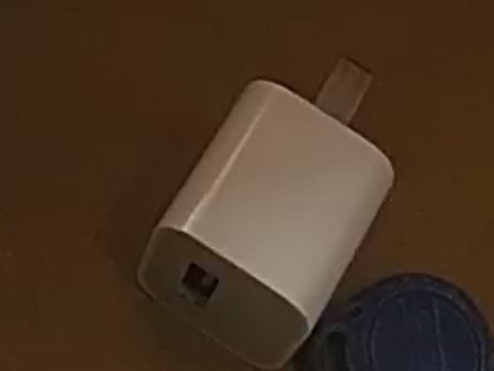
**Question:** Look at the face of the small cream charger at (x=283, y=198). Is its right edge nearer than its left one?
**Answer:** no

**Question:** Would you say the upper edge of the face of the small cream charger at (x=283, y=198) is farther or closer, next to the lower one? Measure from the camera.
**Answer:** farther

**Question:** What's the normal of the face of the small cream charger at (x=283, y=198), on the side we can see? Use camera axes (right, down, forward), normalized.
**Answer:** x=0.22, y=-0.40, z=-0.89

